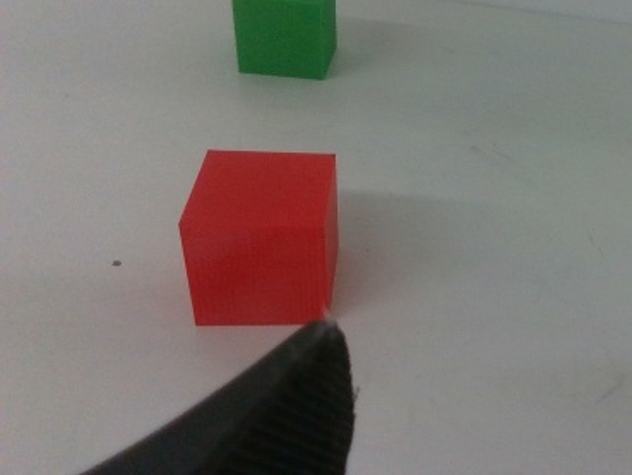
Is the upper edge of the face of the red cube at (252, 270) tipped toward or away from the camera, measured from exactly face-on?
toward
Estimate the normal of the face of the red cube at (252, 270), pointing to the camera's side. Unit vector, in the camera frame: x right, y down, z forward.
x=-0.06, y=0.64, z=-0.76
